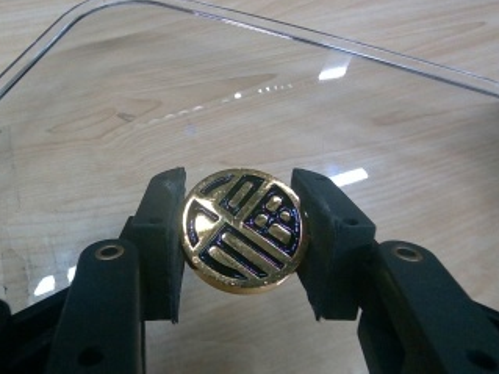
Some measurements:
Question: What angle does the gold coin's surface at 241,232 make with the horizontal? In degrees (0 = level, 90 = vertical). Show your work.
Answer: Normal (right, down, forward): x=0.06, y=-0.51, z=-0.86
Up: x=0.14, y=-0.53, z=-0.83
Result: 5 degrees

